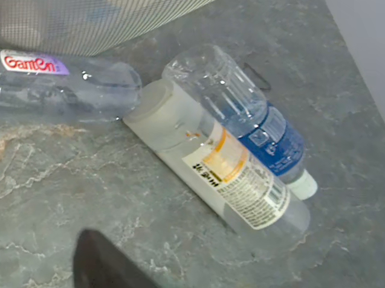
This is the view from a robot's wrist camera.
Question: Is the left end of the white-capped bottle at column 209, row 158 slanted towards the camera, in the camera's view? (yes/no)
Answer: Yes

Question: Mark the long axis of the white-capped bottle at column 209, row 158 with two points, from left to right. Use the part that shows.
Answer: column 140, row 90 and column 296, row 244

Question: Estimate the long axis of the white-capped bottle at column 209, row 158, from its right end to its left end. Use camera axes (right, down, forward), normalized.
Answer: x=-0.59, y=-0.67, z=-0.45

